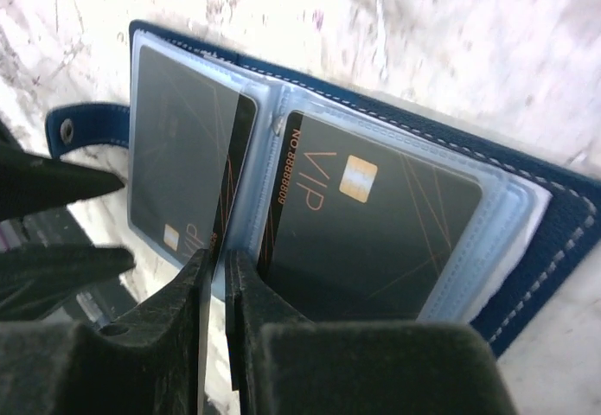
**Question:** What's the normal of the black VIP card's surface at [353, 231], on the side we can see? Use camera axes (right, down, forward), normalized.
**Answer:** [-0.54, 0.26, -0.80]

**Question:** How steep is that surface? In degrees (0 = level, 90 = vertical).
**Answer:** 2 degrees

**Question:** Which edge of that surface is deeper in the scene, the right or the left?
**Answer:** the left edge

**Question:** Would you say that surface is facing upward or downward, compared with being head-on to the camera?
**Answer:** downward

